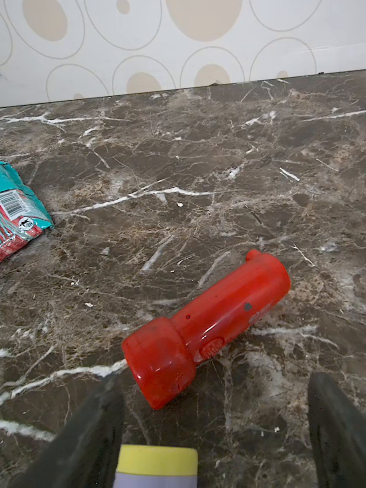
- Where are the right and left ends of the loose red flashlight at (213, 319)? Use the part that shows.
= (282, 264) and (135, 381)
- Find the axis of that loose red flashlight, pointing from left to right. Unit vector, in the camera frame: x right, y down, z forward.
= x=0.82, y=-0.49, z=0.27
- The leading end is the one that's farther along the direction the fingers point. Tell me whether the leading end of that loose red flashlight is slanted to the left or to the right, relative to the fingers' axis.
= Right
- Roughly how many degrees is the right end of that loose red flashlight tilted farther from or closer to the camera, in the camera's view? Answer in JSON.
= {"direction": "farther", "degrees": 15}
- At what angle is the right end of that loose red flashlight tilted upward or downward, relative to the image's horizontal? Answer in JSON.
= {"direction": "up", "degrees": 39}
